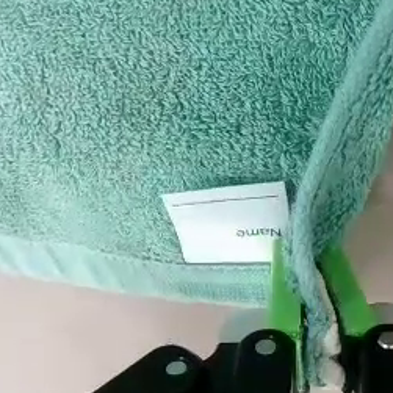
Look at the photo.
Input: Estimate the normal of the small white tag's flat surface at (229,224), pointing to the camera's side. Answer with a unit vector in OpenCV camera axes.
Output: [-0.35, 0.50, -0.79]
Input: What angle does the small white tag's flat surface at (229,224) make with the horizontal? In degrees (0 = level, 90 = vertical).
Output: 3°.
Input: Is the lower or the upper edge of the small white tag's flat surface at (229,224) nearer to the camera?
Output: The upper edge.
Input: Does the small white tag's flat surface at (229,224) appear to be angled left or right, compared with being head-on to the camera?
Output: Left.
